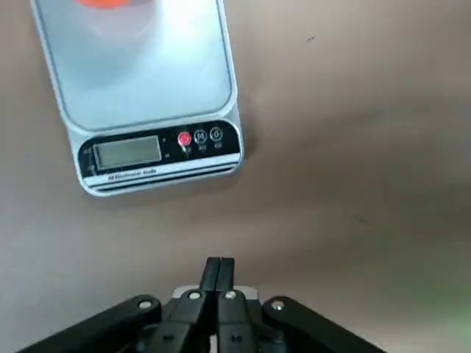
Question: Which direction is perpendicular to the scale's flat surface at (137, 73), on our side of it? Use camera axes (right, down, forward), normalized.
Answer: x=0.18, y=0.11, z=-0.98

